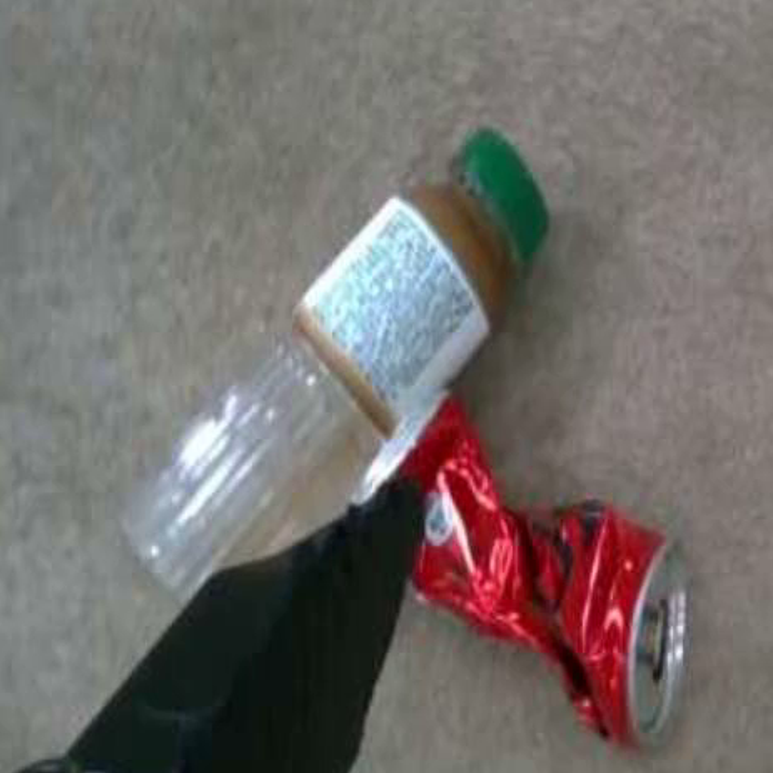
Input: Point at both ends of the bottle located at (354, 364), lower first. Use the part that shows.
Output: (154, 574) and (532, 177)
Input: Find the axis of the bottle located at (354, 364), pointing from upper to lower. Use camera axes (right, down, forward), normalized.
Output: [-0.76, 0.65, -0.04]
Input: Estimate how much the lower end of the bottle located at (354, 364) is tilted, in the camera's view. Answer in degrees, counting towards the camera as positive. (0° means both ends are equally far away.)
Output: 2
